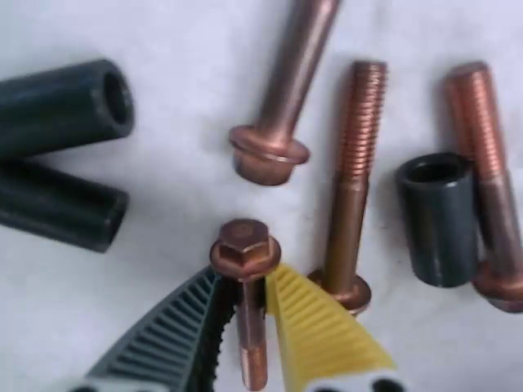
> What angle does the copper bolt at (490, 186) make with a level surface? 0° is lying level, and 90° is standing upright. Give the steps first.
Ends: upper (472, 63); lower (507, 312)
Axis, lower to upper (right, down, forward): [-0.37, -0.84, -0.39]
Up: [0.00, 0.52, -0.86]
Result: 6°
